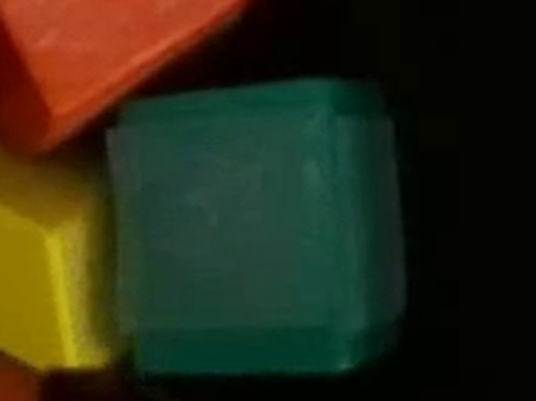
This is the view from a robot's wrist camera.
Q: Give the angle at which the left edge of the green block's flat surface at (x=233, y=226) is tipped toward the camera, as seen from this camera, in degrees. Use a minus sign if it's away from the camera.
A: -3
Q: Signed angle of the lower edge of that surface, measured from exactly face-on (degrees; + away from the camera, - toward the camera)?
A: 5
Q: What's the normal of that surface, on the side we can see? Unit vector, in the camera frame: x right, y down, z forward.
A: [-0.04, 0.08, -1.00]
